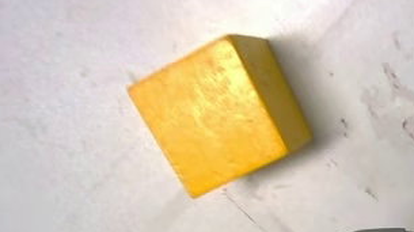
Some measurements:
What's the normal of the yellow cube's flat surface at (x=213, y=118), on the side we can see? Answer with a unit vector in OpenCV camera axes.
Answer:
(-0.40, 0.12, -0.91)
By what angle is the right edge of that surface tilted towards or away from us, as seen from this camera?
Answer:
Towards by 23°.
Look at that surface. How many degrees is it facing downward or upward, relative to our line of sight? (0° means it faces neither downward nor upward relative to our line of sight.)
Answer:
Down by 8°.
